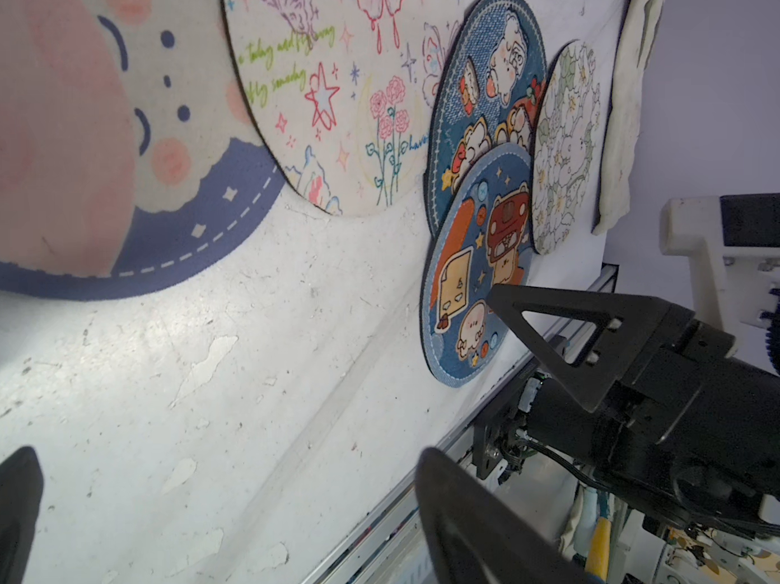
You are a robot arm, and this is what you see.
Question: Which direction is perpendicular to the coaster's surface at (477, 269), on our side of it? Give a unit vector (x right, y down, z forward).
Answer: x=0.82, y=0.25, z=-0.52

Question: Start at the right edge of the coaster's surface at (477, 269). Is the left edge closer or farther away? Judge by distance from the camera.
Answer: closer

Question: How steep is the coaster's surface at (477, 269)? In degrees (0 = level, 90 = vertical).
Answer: 0 deg

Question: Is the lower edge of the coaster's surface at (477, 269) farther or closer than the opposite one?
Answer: farther

